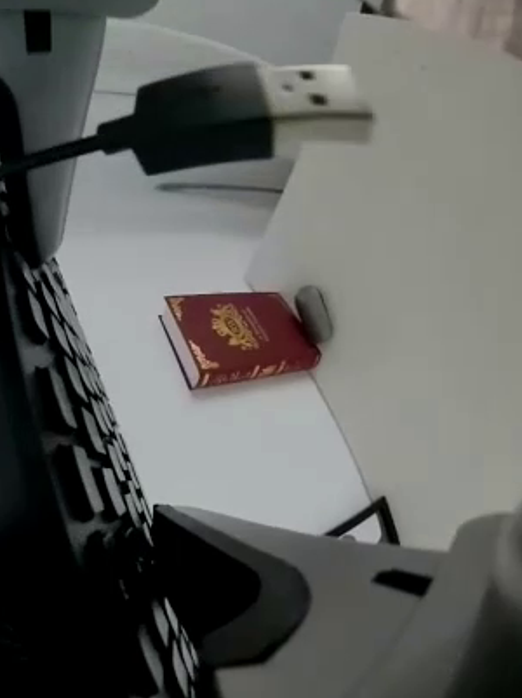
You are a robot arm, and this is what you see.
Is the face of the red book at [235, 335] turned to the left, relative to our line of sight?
no
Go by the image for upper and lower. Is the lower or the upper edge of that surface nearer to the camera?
the lower edge
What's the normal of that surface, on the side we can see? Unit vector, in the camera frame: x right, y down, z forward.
[0.45, -0.60, -0.67]
